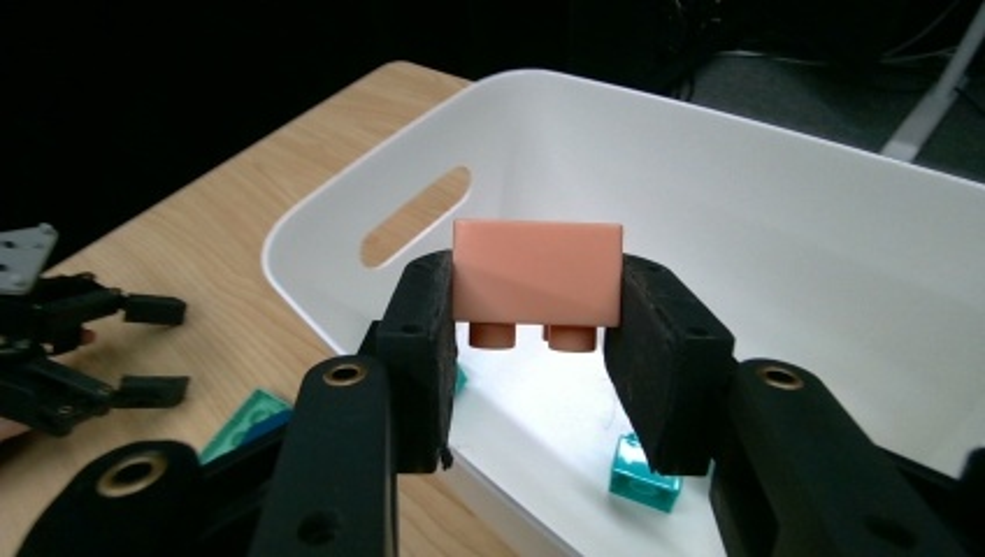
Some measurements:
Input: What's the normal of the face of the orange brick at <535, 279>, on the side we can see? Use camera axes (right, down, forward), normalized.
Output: [-0.03, -0.02, -1.00]
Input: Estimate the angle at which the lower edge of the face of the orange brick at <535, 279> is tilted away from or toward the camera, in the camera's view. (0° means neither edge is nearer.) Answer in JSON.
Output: {"direction": "toward", "degrees": 1}
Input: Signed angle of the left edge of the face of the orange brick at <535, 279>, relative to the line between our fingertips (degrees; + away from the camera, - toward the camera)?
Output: 2
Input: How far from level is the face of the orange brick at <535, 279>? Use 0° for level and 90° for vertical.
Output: 41 degrees
